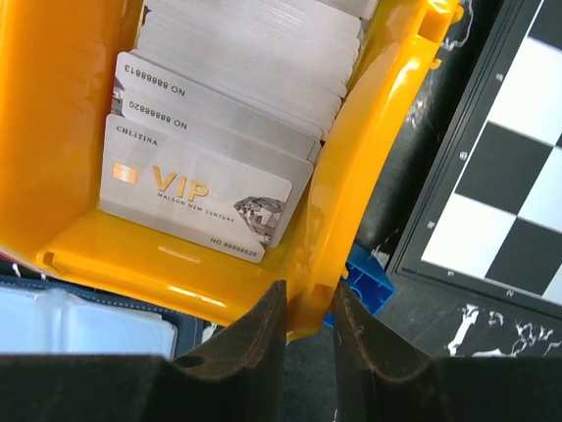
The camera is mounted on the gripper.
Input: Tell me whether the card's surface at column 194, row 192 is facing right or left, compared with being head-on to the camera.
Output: left
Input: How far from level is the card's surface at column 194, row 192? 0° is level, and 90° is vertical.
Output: 10 deg
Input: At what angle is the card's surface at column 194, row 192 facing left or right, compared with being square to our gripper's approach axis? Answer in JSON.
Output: {"direction": "none", "degrees": 0}
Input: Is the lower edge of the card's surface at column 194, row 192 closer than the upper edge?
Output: no
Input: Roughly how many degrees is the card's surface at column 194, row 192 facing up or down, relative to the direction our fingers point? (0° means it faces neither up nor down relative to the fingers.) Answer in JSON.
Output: {"direction": "up", "degrees": 20}
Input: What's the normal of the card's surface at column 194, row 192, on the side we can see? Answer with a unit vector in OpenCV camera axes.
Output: x=-0.07, y=0.42, z=-0.90
